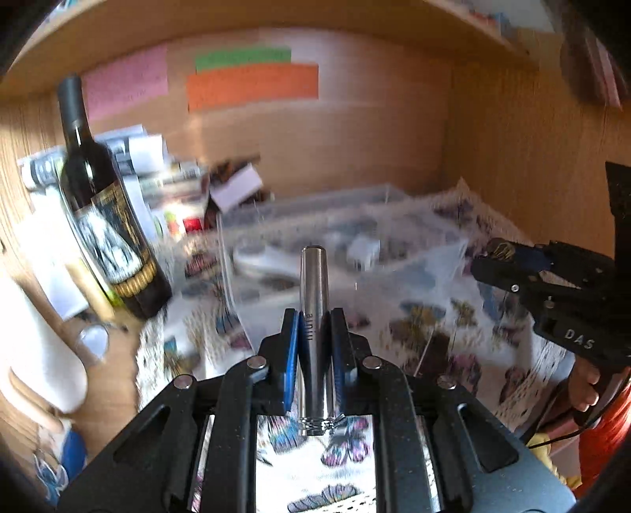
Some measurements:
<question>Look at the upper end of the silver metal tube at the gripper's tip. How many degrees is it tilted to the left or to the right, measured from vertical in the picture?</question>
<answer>Left by 1 degree</answer>
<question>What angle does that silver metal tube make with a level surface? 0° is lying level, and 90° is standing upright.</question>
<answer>16 degrees</answer>
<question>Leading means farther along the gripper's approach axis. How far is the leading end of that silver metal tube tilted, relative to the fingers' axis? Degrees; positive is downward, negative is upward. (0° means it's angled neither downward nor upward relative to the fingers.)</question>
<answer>-40</answer>
